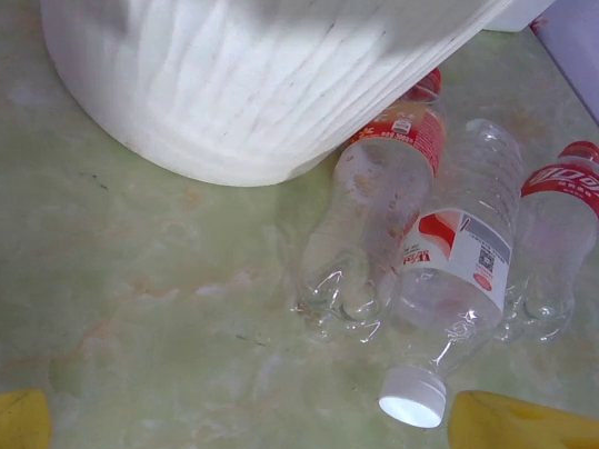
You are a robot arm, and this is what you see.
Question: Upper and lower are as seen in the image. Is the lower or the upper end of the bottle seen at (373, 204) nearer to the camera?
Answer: lower

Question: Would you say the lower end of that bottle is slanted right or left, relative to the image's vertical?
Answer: left

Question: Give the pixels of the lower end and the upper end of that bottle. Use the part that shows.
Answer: (318, 325) and (434, 68)

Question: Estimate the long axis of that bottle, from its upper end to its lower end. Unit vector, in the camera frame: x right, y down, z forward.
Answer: (-0.40, 0.74, -0.54)

